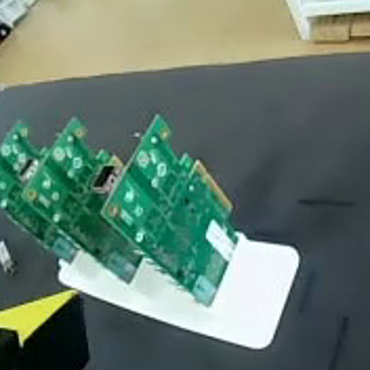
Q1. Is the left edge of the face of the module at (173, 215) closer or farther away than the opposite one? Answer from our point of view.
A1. closer

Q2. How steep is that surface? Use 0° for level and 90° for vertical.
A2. 88°

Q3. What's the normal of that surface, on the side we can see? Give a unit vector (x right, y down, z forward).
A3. x=0.75, y=0.08, z=-0.66

